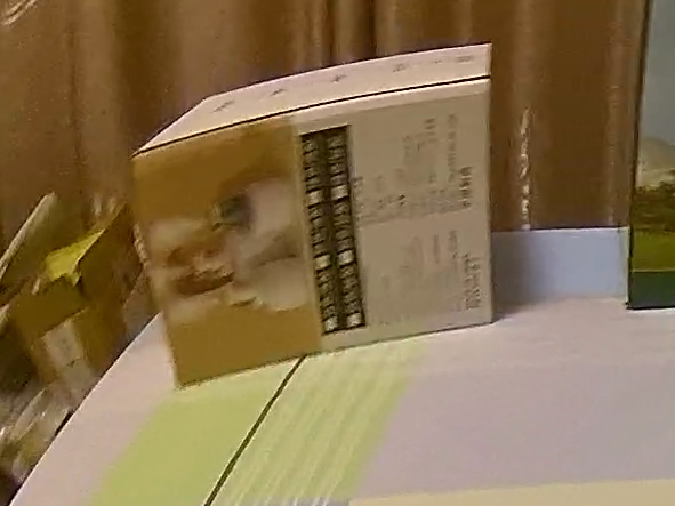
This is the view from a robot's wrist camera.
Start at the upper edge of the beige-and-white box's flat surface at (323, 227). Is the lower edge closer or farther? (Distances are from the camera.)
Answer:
Farther
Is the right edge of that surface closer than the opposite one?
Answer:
Yes
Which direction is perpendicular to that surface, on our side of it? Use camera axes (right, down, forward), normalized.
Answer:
(-0.12, 0.33, -0.94)
